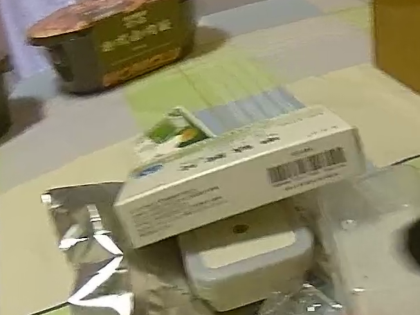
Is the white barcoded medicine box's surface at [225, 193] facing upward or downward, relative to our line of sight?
down
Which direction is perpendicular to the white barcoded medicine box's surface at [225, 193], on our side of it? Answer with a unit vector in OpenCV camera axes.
(0.06, 0.26, -0.96)
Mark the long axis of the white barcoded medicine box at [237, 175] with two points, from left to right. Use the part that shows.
[120, 223] and [357, 133]
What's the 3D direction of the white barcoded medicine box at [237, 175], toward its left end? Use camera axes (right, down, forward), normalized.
(-0.93, 0.36, -0.03)
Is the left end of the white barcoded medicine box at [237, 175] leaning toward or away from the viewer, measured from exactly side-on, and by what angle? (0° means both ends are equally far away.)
toward by 4°
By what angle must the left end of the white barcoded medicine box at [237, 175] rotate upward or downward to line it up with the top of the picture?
turn it up by 21°
